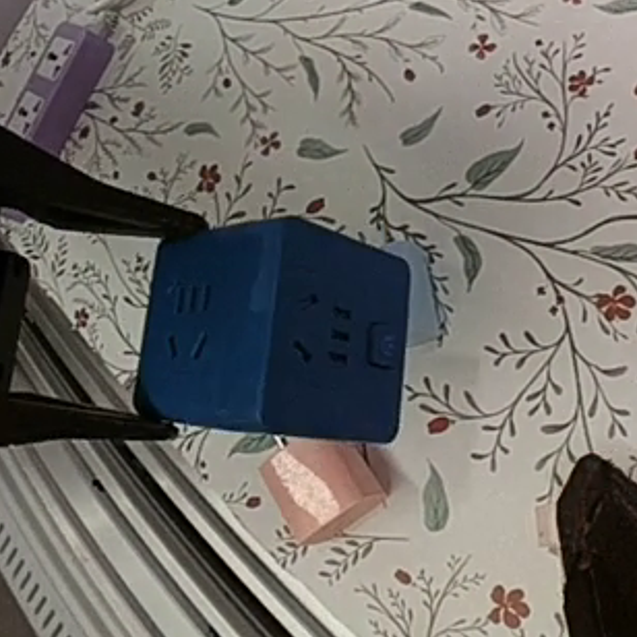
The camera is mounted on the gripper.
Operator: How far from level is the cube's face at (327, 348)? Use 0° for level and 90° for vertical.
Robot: 73°
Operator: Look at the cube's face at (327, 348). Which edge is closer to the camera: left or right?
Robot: the left edge
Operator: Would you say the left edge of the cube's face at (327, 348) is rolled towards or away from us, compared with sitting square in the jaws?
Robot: towards us
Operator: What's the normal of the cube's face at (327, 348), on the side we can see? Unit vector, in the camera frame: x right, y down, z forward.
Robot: [0.66, -0.05, -0.75]
